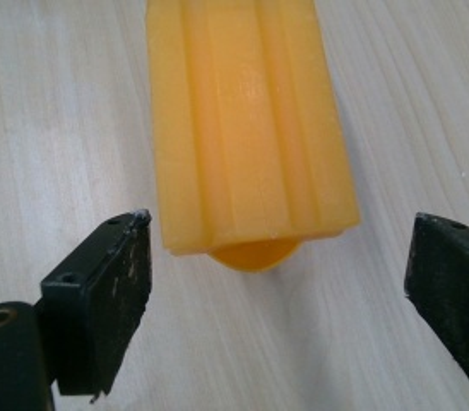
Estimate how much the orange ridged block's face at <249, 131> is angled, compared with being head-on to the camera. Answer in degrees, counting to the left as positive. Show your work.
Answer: Normal (right, down, forward): (0.02, -0.24, -0.97)
Result: -3
